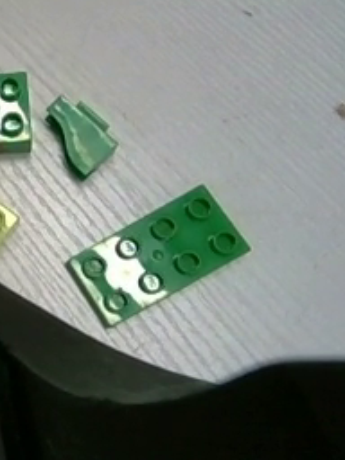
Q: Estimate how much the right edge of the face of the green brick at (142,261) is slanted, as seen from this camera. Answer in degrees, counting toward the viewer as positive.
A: -7
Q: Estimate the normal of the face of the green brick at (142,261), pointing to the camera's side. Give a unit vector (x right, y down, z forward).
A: (0.16, -0.12, -0.98)
